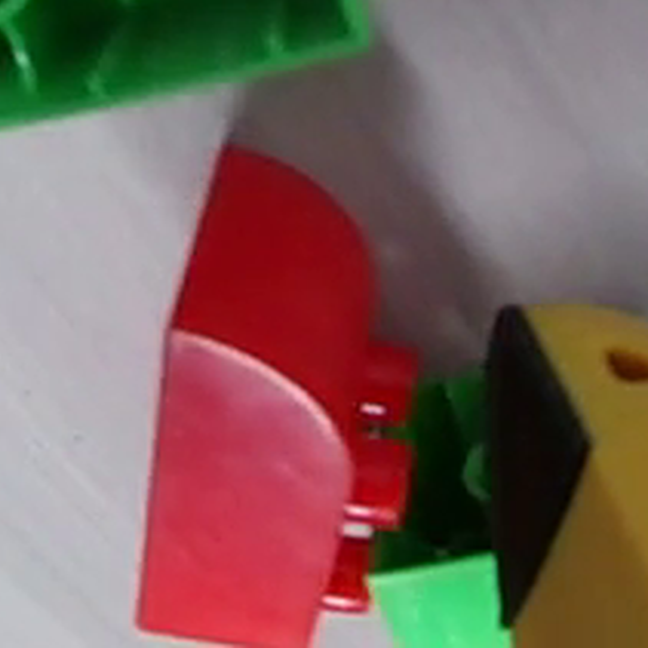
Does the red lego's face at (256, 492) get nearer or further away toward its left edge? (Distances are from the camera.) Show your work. Normal (right, down, forward): (-0.14, 0.62, -0.77)
Result: Further away.
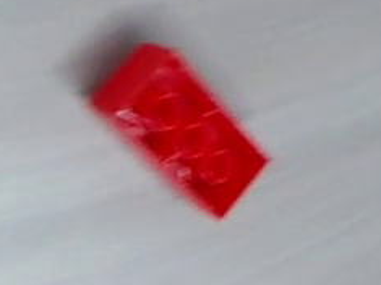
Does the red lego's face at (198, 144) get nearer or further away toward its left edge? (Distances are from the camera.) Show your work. Normal (right, down, forward): (0.51, 0.24, -0.82)
Result: Nearer.
